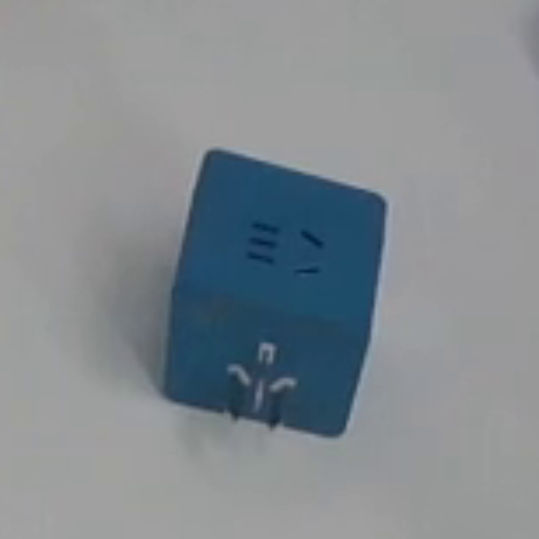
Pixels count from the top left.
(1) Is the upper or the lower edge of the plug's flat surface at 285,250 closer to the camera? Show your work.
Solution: Normal (right, down, forward): [0.13, -0.61, -0.78]
Result: the lower edge
